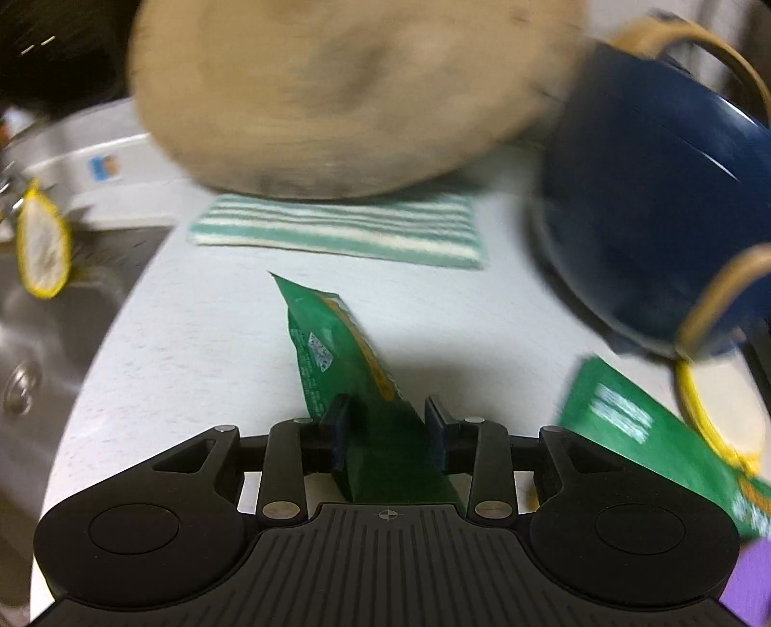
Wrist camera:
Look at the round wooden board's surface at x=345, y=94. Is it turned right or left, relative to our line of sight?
Left.
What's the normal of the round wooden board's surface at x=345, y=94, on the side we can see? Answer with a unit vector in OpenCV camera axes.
(-0.16, 0.51, -0.85)
